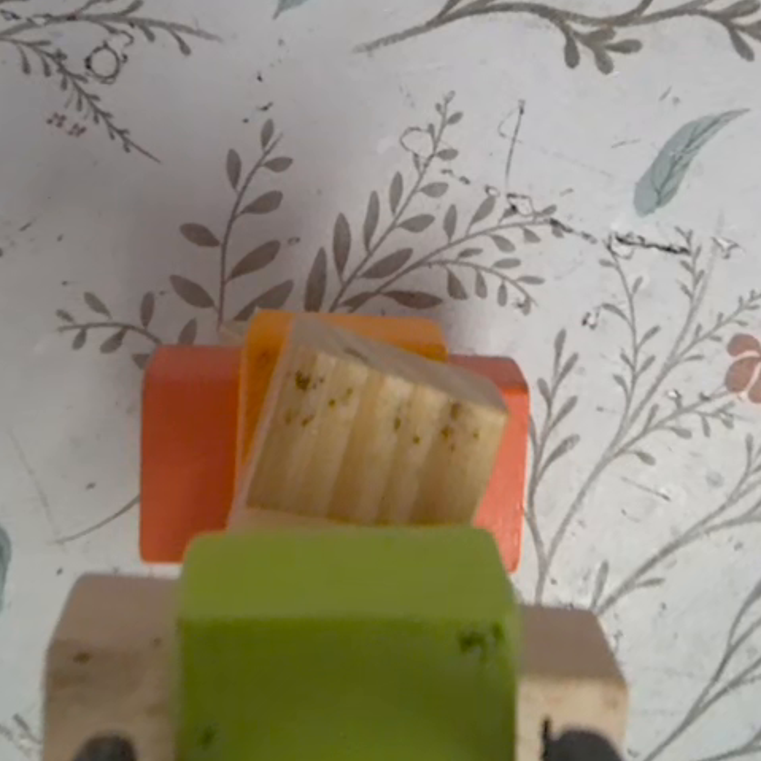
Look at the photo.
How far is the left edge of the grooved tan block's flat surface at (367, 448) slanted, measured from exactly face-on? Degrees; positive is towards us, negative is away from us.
2

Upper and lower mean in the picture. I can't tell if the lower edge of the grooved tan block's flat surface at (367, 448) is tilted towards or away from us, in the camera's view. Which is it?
away from us

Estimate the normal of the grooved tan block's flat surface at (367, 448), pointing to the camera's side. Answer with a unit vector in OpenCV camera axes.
[0.05, 0.31, -0.95]

